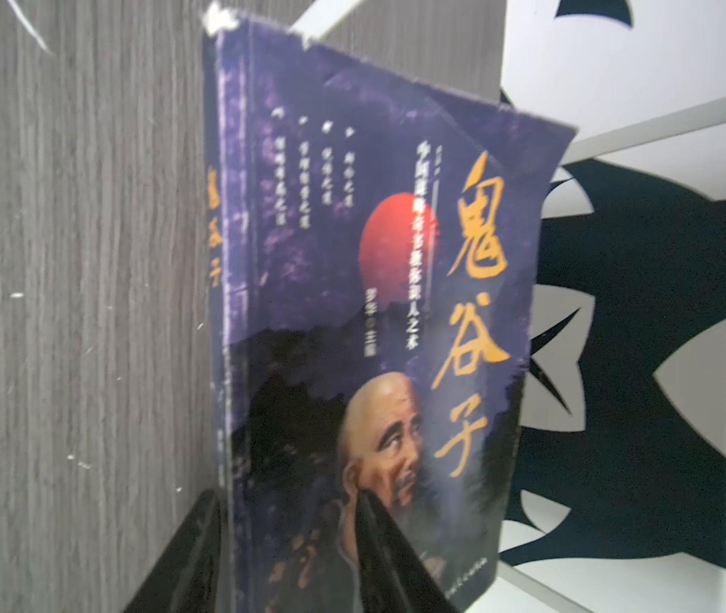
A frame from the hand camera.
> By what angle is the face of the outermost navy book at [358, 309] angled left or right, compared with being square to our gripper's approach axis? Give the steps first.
Normal (right, down, forward): [0.68, 0.12, -0.73]
Fingers: [-0.18, -0.44, 0.88]
Result: 32 deg right
